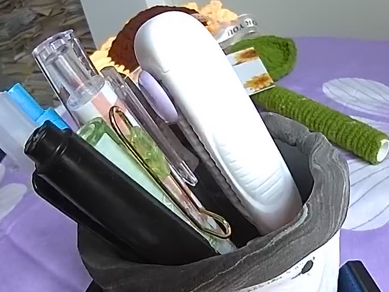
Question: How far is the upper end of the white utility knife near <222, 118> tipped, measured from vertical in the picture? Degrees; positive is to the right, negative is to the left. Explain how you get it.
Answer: Ends: upper <156, 15>; lower <288, 222>
Result: -33

